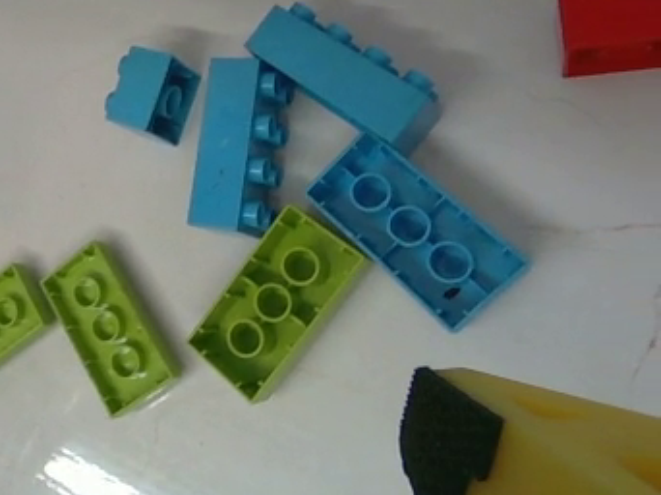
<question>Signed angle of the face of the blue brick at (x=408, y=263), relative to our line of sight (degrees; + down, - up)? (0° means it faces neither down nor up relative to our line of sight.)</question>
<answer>-7</answer>
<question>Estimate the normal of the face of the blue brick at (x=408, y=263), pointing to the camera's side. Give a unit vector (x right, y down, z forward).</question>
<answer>x=-0.15, y=-0.14, z=-0.98</answer>
